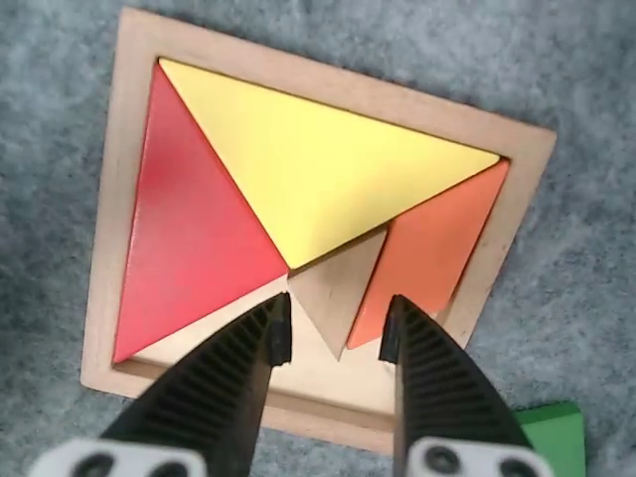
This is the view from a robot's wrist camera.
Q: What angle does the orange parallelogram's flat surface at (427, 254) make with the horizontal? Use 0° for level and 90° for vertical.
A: 1 deg.
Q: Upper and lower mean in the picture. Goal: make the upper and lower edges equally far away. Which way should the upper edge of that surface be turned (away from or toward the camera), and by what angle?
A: Turn it away from the camera by 23 deg.
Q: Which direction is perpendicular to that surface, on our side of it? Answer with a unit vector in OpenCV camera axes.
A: (0.00, 0.35, -0.94)
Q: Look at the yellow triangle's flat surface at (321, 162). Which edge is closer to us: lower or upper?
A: The upper edge.
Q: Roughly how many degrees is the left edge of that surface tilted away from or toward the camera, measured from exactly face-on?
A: 0 deg.
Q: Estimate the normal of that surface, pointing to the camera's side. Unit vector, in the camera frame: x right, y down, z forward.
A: (0.00, 0.35, -0.94)
